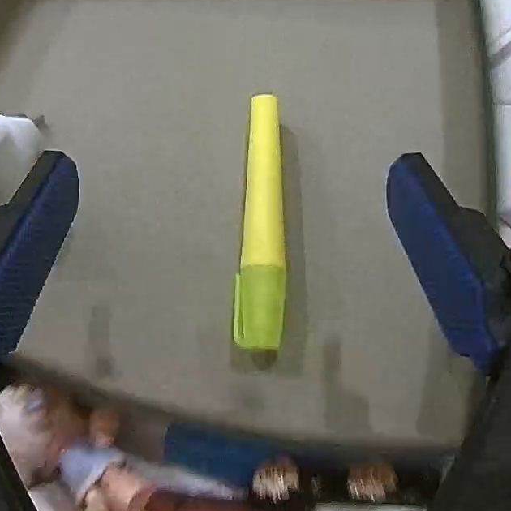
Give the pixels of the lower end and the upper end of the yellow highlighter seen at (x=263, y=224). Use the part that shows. (x=259, y=353) and (x=265, y=93)
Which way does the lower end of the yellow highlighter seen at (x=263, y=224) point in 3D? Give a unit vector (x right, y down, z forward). (-0.02, 0.93, -0.38)
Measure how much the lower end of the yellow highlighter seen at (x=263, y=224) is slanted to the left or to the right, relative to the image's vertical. to the left by 1 degree
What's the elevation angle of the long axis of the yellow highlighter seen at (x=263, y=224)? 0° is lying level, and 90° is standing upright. 8 degrees
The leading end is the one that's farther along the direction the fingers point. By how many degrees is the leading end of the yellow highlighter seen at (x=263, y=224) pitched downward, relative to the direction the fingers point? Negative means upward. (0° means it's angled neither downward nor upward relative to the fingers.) -27
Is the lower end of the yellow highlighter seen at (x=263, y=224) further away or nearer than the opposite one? nearer
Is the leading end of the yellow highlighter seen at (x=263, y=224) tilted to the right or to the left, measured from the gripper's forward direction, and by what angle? to the right by 3 degrees
